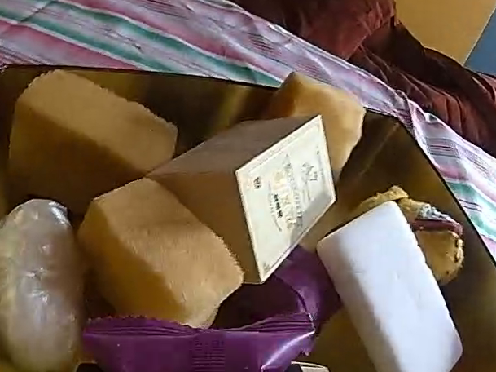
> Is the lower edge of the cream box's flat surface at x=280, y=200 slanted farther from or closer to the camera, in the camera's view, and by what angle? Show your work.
Normal (right, down, forward): (0.85, -0.06, -0.53)
Result: closer to the camera by 5 deg
